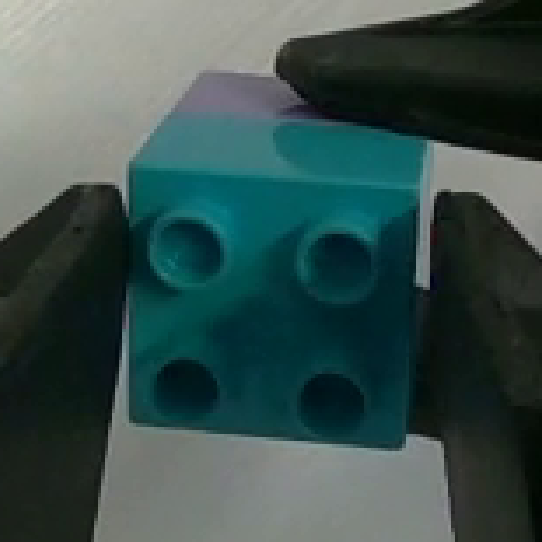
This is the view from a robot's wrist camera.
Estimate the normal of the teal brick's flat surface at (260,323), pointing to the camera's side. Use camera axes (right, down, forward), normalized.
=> x=-0.07, y=0.38, z=-0.92
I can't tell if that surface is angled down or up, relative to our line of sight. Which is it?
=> down
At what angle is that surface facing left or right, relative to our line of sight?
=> left by 5 degrees
